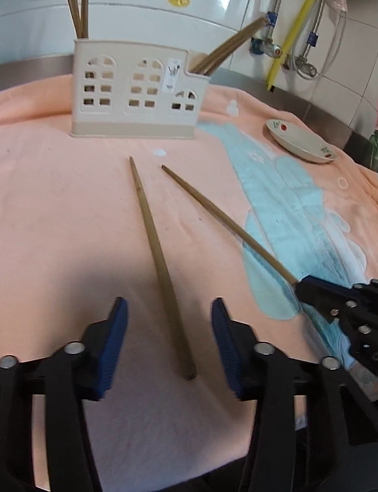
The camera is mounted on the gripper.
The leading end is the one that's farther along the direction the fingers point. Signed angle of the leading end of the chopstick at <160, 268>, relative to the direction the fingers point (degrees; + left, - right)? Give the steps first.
Ends: upper <132, 156>; lower <191, 379>
Axis, lower to upper (right, down, forward): (-0.29, -0.77, 0.57)
Fingers: (-0.09, -0.27, 0.96)
Result: 17
